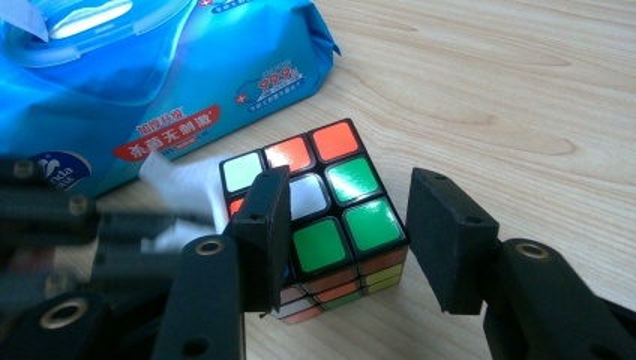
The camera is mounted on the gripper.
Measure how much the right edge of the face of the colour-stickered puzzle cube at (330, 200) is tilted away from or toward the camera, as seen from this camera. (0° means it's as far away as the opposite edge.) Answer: 5 degrees toward
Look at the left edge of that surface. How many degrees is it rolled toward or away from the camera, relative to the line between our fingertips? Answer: 7 degrees away
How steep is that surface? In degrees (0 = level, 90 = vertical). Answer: 6 degrees
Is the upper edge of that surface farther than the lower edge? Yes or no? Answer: Yes
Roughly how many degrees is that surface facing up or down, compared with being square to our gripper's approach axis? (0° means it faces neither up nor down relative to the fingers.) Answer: 43 degrees up
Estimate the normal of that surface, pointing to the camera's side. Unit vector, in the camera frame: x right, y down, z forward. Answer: [-0.12, -0.42, -0.90]
